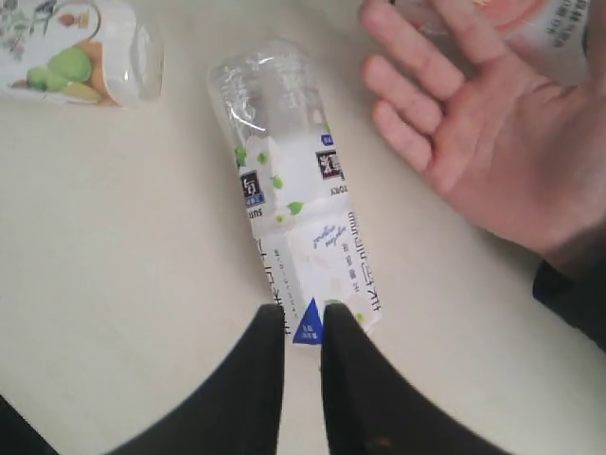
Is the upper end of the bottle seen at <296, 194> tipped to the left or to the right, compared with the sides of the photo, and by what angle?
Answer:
17° left
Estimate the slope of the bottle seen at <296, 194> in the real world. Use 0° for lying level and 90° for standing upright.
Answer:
1°
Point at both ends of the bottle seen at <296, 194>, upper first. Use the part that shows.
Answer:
<251, 46> and <340, 338>
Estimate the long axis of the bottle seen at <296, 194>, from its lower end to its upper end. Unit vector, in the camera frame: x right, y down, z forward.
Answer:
(-0.29, -0.96, 0.00)
